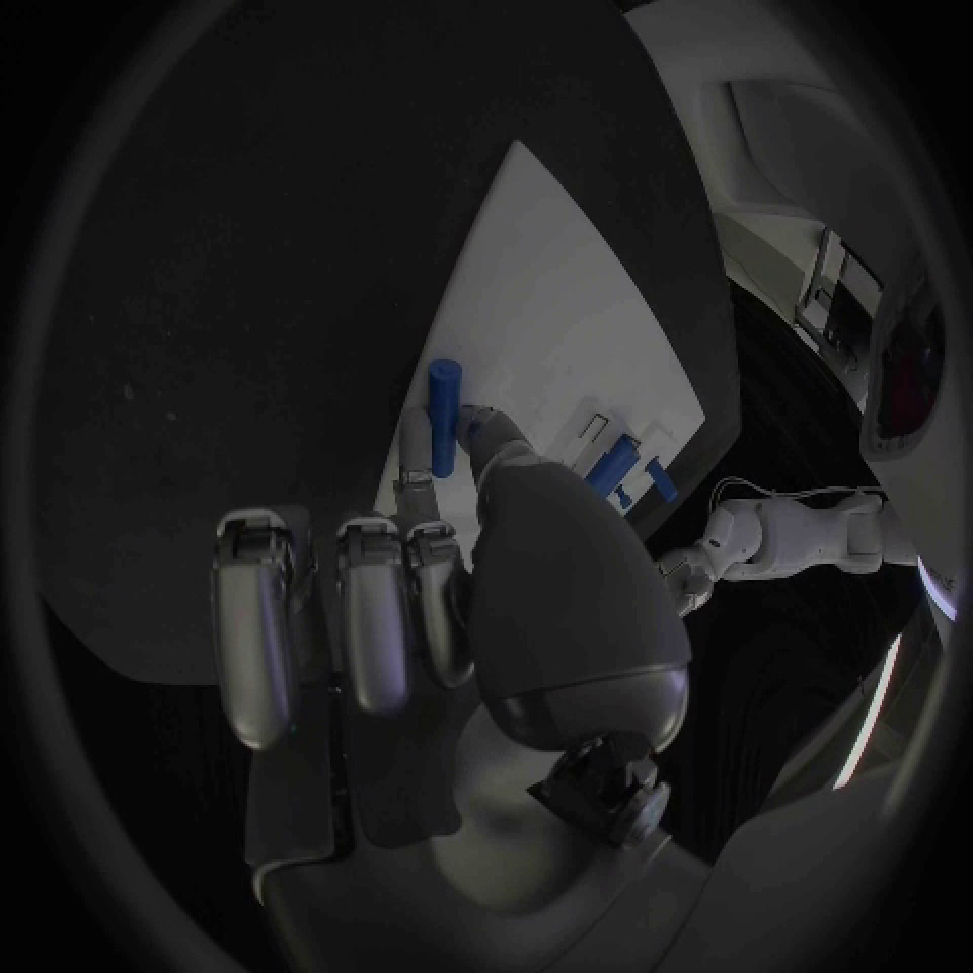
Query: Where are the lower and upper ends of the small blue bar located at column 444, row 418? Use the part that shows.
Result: column 443, row 477 and column 445, row 359
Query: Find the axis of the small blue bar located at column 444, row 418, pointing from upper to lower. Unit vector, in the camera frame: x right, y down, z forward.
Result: (-0.13, 0.61, 0.78)
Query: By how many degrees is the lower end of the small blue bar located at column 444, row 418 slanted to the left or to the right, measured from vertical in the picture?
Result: left by 1 deg
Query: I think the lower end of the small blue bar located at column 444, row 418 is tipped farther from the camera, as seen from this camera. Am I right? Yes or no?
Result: yes
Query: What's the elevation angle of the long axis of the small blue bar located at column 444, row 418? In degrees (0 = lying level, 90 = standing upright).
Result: 3 deg
